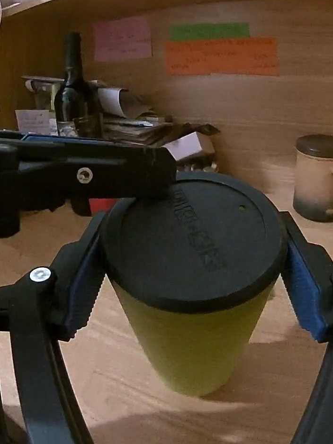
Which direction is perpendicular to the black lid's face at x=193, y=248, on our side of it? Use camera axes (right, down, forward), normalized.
(-0.10, -0.69, -0.72)
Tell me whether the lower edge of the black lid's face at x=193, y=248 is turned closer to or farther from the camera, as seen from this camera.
Closer
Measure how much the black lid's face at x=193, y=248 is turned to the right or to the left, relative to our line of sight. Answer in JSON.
{"direction": "left", "degrees": 3}
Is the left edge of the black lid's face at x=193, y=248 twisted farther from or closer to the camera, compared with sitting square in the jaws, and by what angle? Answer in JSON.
{"direction": "farther", "degrees": 3}
